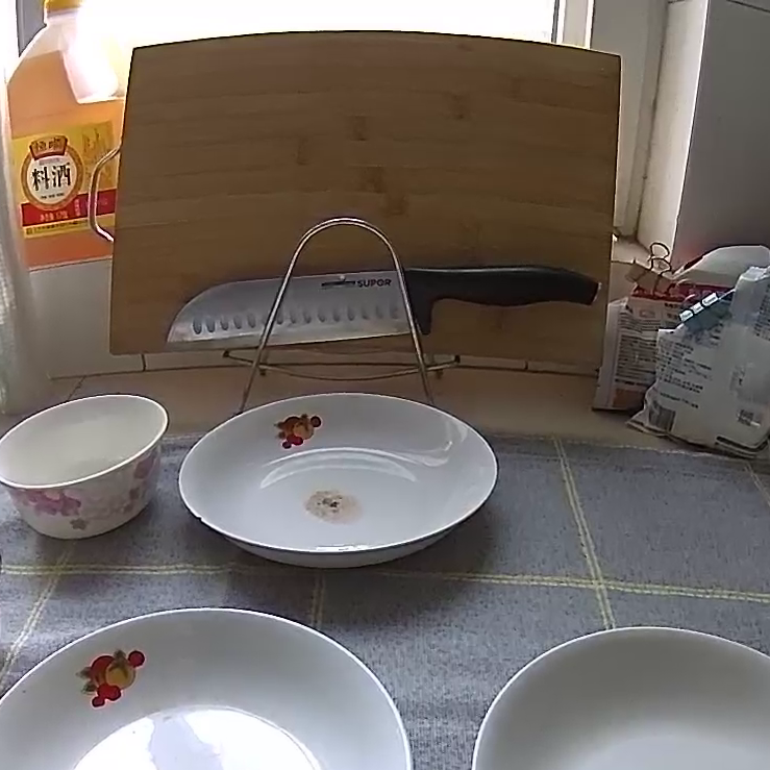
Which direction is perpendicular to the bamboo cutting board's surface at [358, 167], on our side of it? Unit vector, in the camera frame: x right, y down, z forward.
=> [-0.03, 0.03, -1.00]
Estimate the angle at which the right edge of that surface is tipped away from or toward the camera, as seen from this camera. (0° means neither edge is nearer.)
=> Toward by 4°
